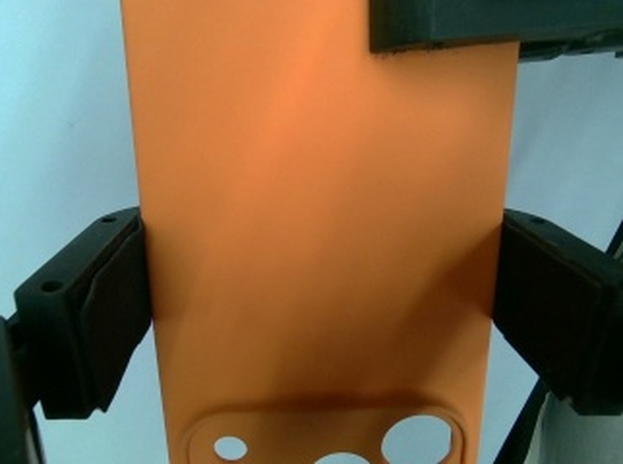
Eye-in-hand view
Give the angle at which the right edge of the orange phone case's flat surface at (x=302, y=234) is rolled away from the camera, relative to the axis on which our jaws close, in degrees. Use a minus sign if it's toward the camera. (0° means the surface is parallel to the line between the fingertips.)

1

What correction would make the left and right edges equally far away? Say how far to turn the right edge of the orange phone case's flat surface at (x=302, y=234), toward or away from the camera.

Turn it 3 degrees toward the camera

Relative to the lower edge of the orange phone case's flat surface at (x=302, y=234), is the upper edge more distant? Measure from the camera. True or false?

False

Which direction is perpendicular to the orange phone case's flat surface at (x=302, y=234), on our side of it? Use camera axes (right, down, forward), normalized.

[0.07, 0.23, -0.97]

